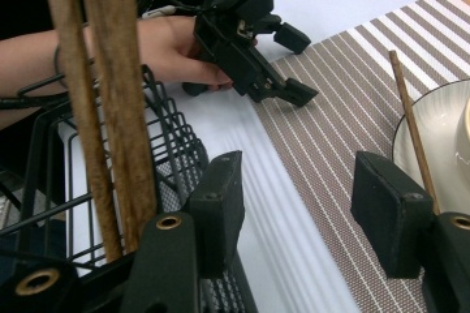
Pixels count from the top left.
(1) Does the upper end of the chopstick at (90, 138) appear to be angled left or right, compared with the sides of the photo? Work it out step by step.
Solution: Ends: upper (62, 0); lower (116, 259)
Result: Left
